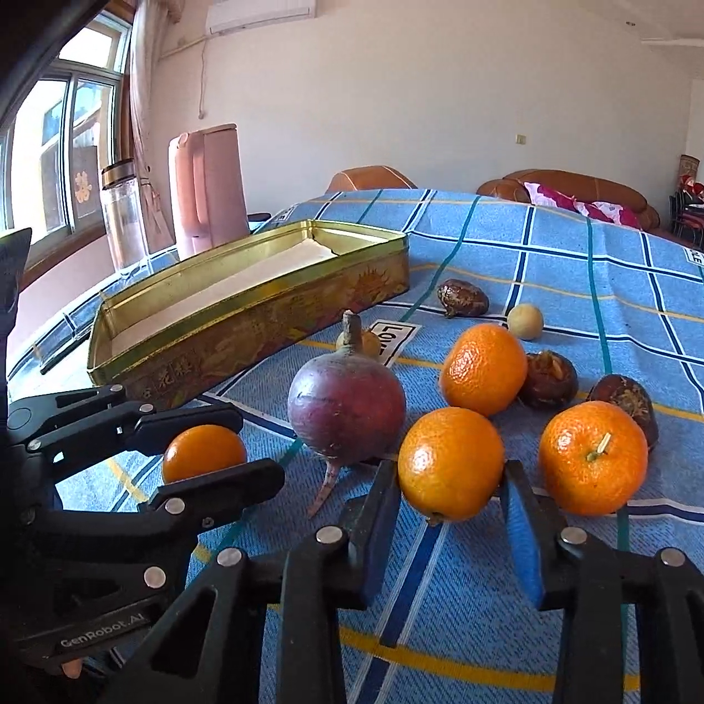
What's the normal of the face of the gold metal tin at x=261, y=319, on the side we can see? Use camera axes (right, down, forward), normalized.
(0.61, 0.36, -0.70)
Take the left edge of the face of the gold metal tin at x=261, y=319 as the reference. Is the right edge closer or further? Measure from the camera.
Further
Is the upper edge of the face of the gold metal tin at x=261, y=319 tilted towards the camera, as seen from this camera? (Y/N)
Y
